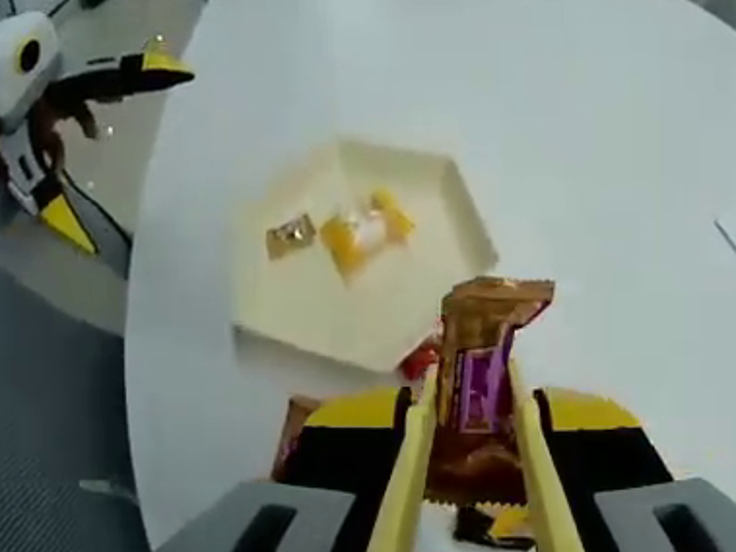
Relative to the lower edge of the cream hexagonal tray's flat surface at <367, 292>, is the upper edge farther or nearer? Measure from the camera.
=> farther
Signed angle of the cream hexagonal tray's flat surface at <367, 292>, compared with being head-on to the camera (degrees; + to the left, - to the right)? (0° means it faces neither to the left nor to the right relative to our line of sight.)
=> 9
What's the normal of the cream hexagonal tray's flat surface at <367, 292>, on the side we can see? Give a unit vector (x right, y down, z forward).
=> [-0.14, -0.50, -0.85]
